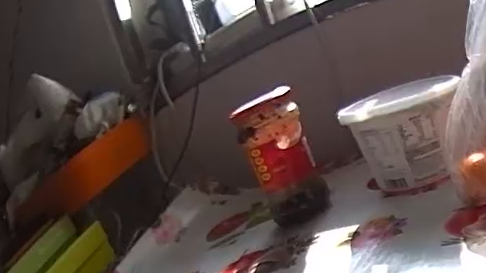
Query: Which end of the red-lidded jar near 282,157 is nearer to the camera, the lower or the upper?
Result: upper
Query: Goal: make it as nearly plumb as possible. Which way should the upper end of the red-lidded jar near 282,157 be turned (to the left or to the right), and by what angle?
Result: 0°
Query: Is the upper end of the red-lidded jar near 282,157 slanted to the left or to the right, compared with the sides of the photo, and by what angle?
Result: 23° left
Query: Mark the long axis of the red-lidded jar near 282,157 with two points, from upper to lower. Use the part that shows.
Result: 258,96 and 309,218
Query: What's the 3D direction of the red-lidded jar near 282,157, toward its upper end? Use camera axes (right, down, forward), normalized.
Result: (-0.44, -0.89, -0.11)
